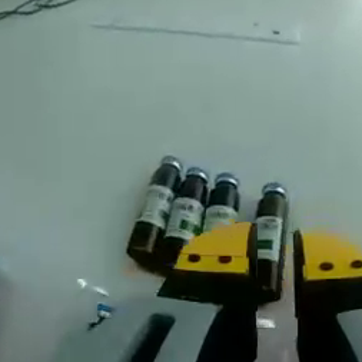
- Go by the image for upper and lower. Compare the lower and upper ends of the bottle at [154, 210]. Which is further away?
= upper
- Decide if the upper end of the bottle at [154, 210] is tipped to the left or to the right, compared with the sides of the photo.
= right
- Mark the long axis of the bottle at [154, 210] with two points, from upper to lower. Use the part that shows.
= [174, 157] and [136, 262]
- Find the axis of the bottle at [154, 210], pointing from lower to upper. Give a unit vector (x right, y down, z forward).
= (0.28, -0.77, 0.57)
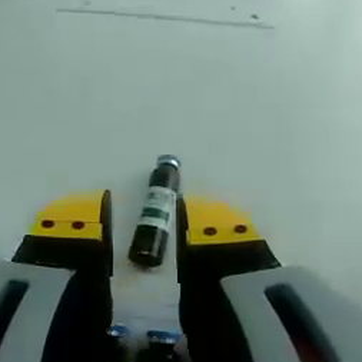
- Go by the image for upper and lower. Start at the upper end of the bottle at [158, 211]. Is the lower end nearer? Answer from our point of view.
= yes
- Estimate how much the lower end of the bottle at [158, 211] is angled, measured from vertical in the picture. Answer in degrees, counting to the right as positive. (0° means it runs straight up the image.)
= -14
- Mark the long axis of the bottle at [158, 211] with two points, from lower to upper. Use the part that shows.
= [143, 266] and [171, 155]
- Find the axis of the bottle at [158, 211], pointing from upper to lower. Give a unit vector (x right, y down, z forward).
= (-0.15, 0.83, -0.54)
